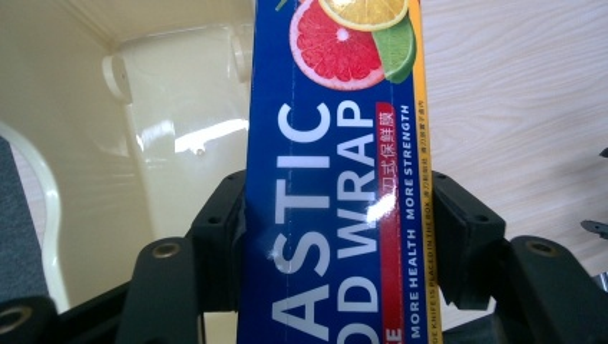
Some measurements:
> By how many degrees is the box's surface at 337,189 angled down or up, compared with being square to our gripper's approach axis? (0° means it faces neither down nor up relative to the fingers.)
Up by 29 degrees.
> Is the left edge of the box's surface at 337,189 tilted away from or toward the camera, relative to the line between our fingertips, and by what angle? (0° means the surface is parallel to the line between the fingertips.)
Toward the camera by 1 degree.
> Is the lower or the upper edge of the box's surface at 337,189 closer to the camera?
The lower edge.
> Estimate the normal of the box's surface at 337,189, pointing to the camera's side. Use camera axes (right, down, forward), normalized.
x=0.01, y=-0.20, z=-0.98
